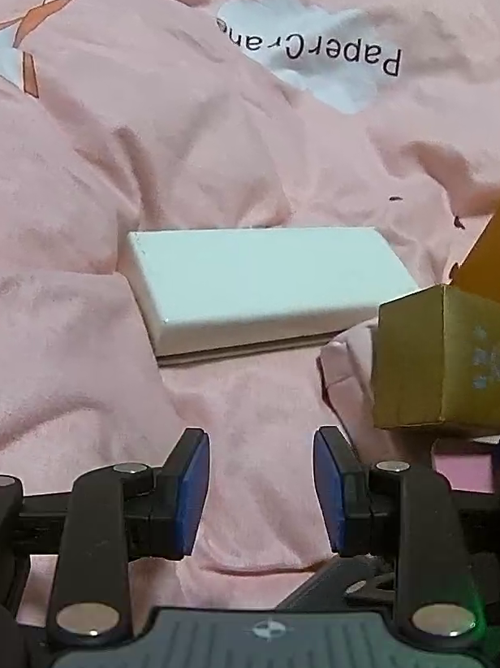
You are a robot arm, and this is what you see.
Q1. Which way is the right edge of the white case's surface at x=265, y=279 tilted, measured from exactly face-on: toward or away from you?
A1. away

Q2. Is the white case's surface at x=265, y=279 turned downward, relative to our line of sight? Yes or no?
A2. no

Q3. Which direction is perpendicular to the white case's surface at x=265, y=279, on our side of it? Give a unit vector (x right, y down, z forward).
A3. (0.33, -0.60, -0.73)

